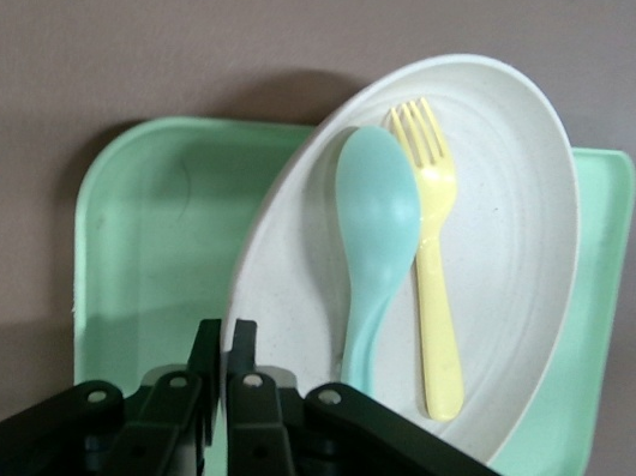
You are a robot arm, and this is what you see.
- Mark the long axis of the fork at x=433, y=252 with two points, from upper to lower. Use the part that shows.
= x=425, y=98 and x=440, y=419
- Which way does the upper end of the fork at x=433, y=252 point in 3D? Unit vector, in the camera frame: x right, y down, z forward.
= x=-0.11, y=-0.91, z=-0.40
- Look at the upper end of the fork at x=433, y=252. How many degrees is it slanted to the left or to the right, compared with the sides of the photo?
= Left by 3 degrees.
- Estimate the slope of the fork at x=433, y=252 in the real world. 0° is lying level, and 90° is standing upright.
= 3 degrees.
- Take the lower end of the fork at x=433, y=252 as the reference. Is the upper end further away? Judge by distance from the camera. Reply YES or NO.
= NO
